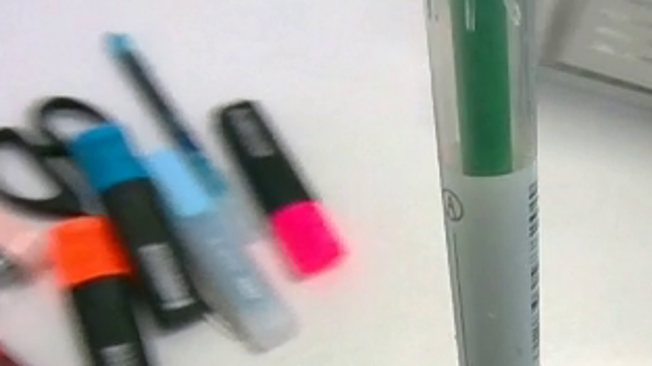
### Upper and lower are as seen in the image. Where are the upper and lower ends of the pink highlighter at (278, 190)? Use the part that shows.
(231, 104) and (323, 270)

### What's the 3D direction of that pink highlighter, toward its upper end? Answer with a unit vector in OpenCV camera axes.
[-0.42, -0.75, 0.51]

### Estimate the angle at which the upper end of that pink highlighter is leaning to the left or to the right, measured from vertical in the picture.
To the left by 29 deg.

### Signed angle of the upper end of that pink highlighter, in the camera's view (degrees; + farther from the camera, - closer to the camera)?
32

